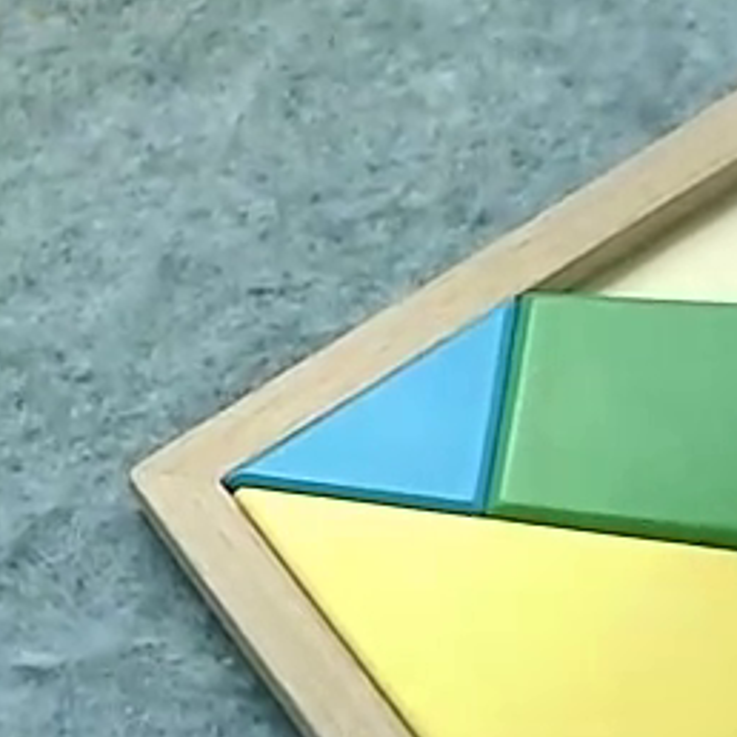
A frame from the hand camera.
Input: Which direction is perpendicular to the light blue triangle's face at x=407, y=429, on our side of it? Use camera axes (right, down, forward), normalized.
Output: [-0.04, -0.56, -0.82]
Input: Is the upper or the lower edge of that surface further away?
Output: upper
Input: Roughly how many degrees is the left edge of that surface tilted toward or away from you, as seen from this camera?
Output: 1° away
